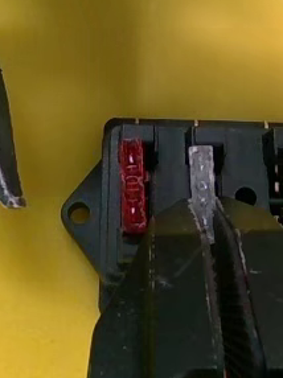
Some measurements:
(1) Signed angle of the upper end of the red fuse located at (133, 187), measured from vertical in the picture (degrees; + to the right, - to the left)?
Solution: -3
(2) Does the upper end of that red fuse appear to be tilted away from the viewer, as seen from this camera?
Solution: Yes.
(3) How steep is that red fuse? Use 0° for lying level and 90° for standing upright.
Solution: 0 degrees.
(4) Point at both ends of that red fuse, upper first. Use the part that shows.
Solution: (130, 140) and (135, 234)
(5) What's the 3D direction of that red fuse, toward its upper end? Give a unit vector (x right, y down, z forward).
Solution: x=-0.05, y=-0.97, z=0.23
